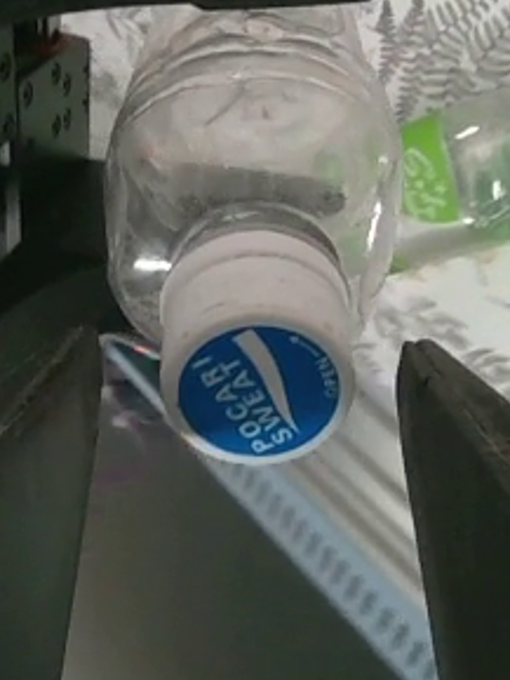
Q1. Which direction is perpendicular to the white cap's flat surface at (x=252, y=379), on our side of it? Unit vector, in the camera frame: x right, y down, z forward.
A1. x=-0.07, y=0.50, z=-0.86

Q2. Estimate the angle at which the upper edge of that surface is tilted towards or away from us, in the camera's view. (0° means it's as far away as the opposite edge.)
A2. 33 degrees towards

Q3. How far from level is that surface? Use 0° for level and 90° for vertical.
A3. 45 degrees

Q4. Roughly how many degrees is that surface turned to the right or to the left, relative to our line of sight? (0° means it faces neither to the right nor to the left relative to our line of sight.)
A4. 5 degrees left

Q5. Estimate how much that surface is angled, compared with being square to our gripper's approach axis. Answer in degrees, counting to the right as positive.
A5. -4

